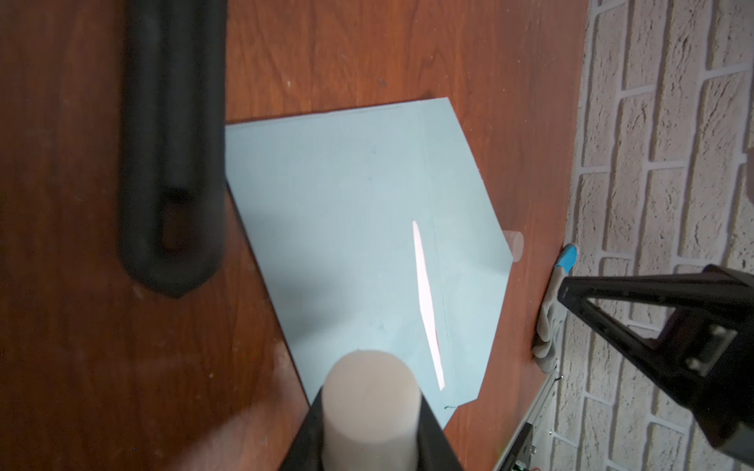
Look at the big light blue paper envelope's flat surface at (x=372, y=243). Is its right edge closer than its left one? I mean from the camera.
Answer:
No
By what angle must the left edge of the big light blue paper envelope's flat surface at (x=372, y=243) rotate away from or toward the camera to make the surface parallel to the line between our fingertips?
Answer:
Turn it away from the camera by 43°
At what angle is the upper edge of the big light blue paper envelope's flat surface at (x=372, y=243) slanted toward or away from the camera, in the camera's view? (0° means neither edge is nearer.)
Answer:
Toward the camera by 7°
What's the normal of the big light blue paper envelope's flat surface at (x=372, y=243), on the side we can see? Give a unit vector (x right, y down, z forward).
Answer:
x=0.71, y=0.07, z=-0.70
